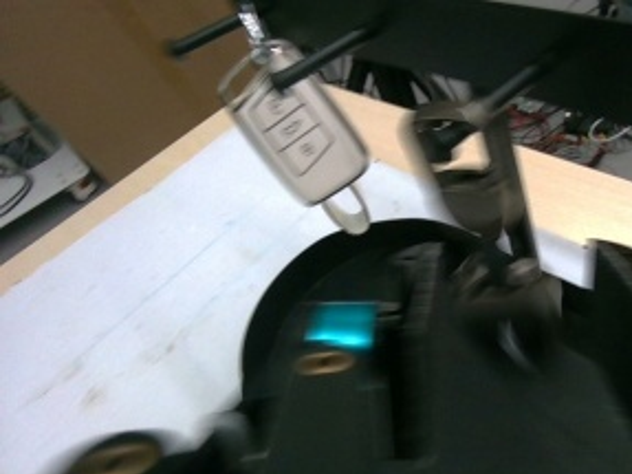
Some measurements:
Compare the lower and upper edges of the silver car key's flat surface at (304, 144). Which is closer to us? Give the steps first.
Normal (right, down, forward): x=0.07, y=0.51, z=-0.86
Result: The upper edge.
